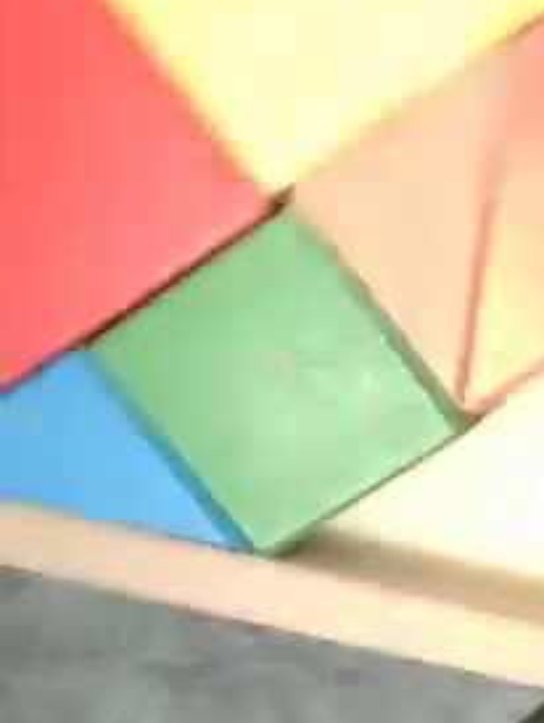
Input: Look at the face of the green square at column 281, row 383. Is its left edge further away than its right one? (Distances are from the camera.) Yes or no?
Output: yes
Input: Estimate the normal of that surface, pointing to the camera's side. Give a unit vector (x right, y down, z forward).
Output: [-0.44, 0.25, -0.86]
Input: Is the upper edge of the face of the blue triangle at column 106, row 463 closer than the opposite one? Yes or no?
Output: yes
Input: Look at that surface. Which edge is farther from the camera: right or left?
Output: left
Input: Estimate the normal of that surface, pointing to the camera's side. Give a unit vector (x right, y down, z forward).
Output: [-0.47, 0.27, -0.84]
